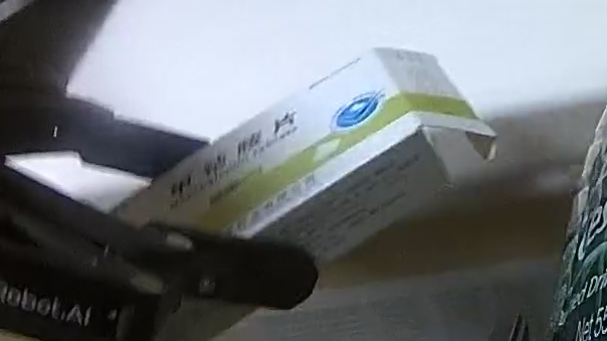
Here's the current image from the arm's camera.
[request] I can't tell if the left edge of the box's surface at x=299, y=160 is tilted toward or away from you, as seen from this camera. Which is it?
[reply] away
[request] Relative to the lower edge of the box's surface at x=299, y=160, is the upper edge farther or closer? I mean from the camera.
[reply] farther
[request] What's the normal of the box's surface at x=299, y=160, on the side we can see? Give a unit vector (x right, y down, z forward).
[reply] x=-0.55, y=-0.56, z=-0.62
